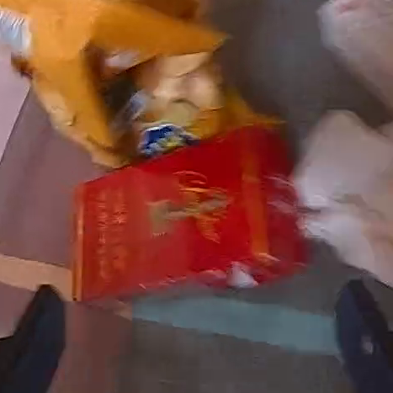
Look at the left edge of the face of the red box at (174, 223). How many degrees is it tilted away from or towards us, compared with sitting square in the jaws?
26° away.
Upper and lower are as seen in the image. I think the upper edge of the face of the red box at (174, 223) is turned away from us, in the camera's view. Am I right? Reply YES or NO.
YES
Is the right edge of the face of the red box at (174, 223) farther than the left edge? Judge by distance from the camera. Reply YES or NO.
NO
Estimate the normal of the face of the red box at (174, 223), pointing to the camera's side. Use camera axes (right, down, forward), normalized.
[-0.45, -0.37, -0.82]
